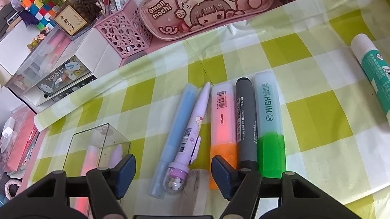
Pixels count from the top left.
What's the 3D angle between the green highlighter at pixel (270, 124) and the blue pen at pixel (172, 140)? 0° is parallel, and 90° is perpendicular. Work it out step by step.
Ends: upper (264, 71); lower (271, 178)
Axis, lower to upper (right, down, forward): x=0.14, y=-0.81, z=0.57
Other ends: upper (193, 84); lower (151, 196)
Other axis, lower to upper: x=0.27, y=-0.80, z=0.53
Result: 8 degrees

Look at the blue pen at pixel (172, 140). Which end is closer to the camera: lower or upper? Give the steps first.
Ends: lower (151, 196); upper (193, 84)
Axis, upper to lower (right, down, forward): x=-0.27, y=0.80, z=-0.53
Result: the lower end

